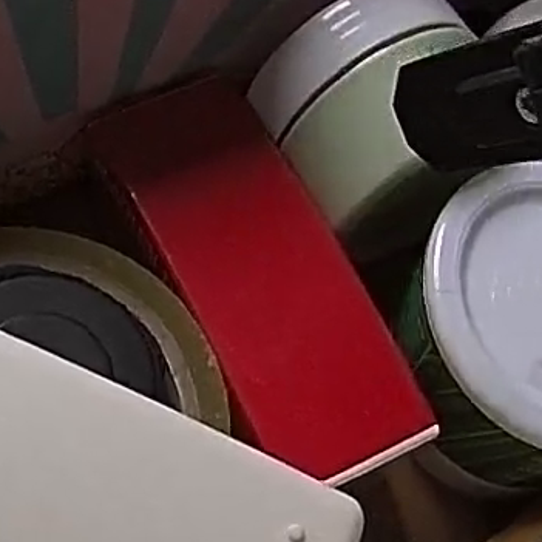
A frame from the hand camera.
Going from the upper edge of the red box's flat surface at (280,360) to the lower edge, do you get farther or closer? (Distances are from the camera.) Closer
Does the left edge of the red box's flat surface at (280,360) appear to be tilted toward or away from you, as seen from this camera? Toward
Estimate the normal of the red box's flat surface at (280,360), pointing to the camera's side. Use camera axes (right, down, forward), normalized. [0.12, -0.45, -0.89]
